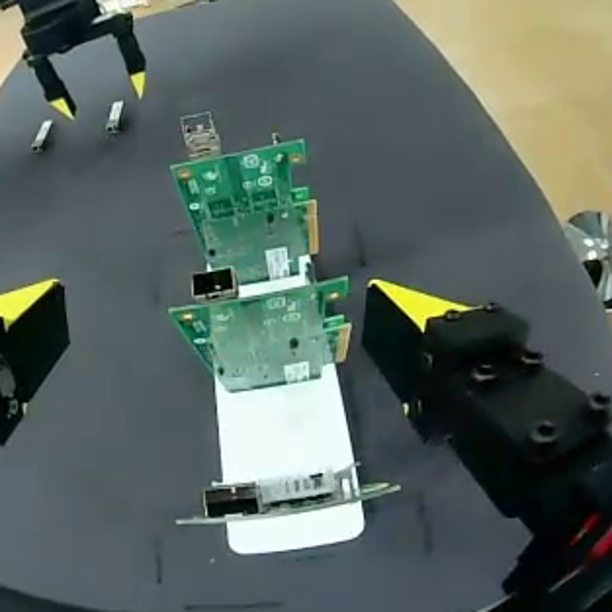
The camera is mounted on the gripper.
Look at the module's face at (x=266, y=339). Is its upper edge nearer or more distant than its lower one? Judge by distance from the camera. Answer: nearer
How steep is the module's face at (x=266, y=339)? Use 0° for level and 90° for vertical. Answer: 89°
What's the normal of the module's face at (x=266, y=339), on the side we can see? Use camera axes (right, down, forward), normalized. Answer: x=0.20, y=0.88, z=-0.43
